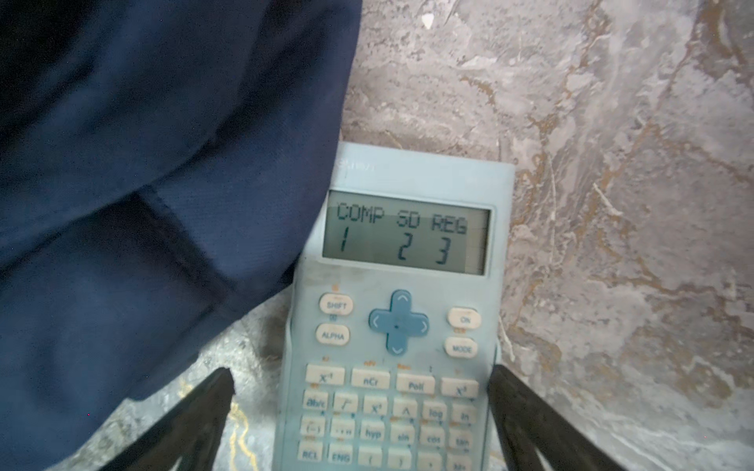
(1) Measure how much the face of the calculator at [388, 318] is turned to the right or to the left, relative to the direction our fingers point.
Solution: left by 1 deg
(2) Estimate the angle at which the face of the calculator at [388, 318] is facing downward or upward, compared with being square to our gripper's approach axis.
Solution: up by 28 deg
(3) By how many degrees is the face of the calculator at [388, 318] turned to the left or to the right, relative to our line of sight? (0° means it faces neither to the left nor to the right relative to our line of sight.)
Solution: right by 7 deg
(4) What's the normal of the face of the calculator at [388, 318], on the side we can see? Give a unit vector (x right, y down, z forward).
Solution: x=0.07, y=-0.01, z=-1.00
